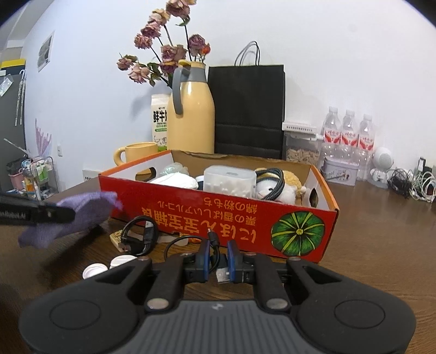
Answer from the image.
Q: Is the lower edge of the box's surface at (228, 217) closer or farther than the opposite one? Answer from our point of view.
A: farther
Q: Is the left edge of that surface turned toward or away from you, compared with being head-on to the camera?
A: away
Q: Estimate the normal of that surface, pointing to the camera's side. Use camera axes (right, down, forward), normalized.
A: x=-0.31, y=0.31, z=-0.90
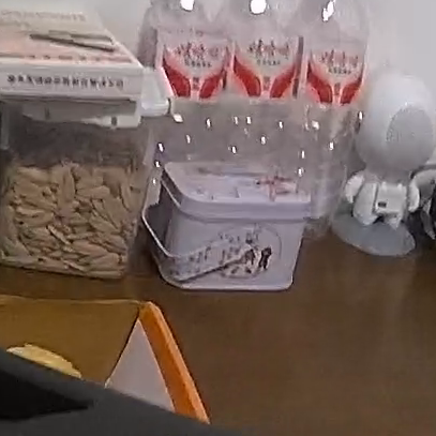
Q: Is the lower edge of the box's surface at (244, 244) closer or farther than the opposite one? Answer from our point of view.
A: farther
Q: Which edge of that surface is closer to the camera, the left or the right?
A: left
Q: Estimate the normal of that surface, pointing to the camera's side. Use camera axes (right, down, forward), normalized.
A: x=0.38, y=0.33, z=-0.86
